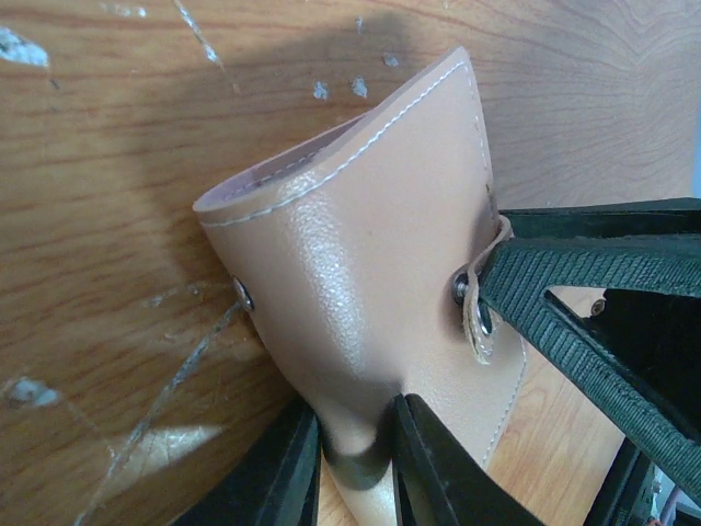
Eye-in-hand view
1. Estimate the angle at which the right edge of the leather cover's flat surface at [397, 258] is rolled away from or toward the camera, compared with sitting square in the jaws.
away from the camera by 48°
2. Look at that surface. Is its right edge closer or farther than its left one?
farther
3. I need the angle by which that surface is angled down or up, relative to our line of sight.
down by 8°
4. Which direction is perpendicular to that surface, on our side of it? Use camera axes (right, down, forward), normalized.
(0.74, 0.09, -0.67)
